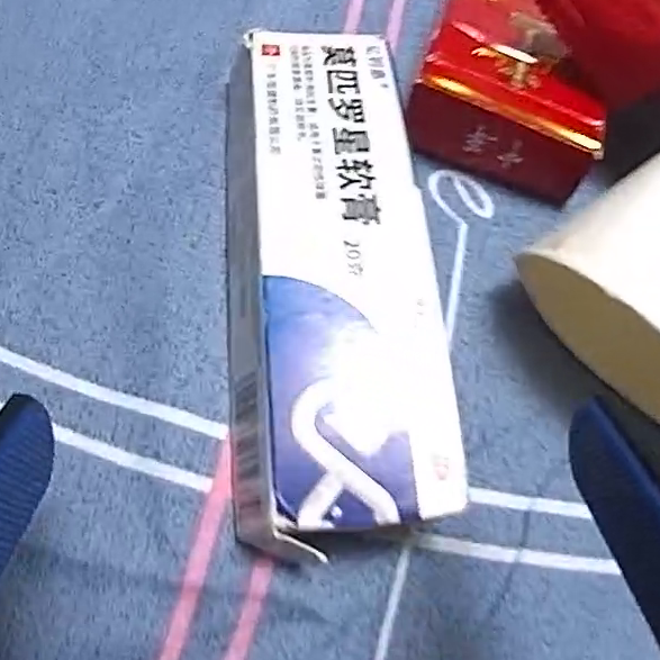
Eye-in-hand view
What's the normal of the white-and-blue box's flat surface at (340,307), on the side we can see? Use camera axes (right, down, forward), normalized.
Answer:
[0.13, -0.35, -0.93]
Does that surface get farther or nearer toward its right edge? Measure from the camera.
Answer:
farther
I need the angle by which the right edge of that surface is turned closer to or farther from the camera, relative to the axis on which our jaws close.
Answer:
farther by 5°
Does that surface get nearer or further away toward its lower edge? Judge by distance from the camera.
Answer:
nearer
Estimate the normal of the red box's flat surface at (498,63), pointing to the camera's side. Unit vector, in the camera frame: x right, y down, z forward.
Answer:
[0.12, -0.38, -0.92]
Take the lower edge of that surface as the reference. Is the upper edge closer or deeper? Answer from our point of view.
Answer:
deeper
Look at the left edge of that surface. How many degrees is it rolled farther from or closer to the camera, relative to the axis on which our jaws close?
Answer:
closer by 4°
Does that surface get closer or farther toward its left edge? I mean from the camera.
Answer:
closer
